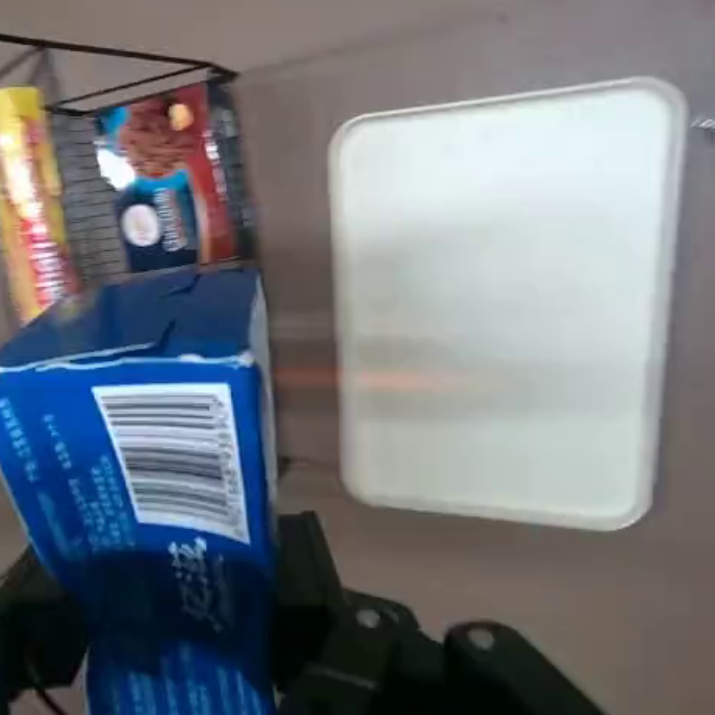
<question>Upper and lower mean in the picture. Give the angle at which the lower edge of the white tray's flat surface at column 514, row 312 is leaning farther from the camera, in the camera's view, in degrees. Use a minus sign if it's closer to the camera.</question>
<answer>12</answer>
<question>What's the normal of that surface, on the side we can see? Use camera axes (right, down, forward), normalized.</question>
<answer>(-0.18, 0.27, -0.95)</answer>
